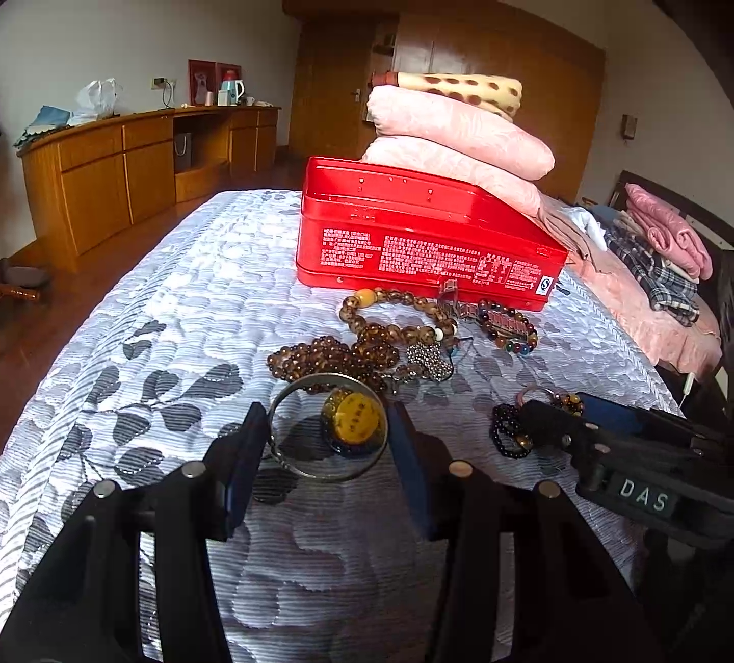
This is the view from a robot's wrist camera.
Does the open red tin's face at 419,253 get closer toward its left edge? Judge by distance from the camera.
Yes
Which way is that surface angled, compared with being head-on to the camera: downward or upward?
Down
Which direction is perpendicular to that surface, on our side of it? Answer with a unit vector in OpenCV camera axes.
x=0.12, y=0.63, z=-0.76
